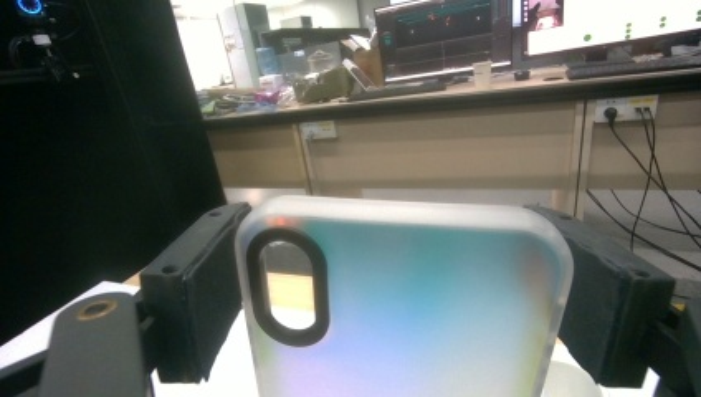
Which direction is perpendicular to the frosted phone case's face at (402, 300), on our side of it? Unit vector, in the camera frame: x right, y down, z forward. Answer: (-0.10, 0.30, -0.95)
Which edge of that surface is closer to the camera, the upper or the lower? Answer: upper
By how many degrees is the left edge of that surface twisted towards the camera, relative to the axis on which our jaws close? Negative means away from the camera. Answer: -6
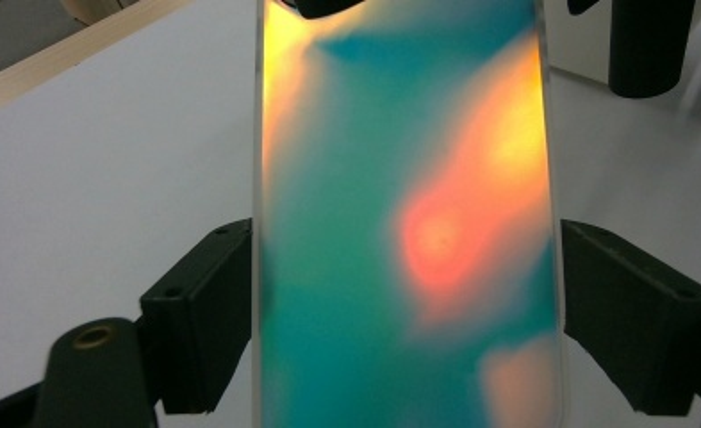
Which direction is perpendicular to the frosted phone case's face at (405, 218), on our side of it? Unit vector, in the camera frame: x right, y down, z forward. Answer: (-0.02, -0.06, -1.00)
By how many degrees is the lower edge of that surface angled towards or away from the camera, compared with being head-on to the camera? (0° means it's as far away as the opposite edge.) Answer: 3° towards
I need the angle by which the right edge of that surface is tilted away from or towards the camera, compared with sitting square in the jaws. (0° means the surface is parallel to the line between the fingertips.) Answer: 3° away
